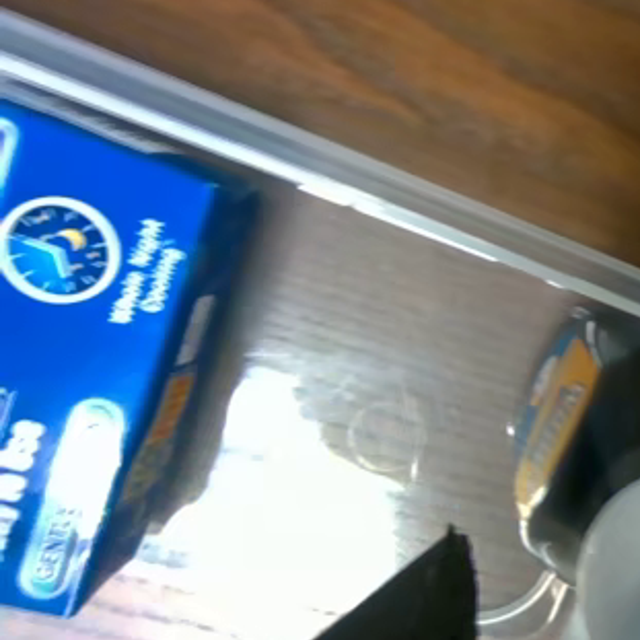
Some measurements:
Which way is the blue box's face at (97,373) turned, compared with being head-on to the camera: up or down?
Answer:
Down.
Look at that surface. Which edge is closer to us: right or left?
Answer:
The right edge.
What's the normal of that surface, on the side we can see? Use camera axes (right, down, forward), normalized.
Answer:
[-0.23, 0.14, -0.96]
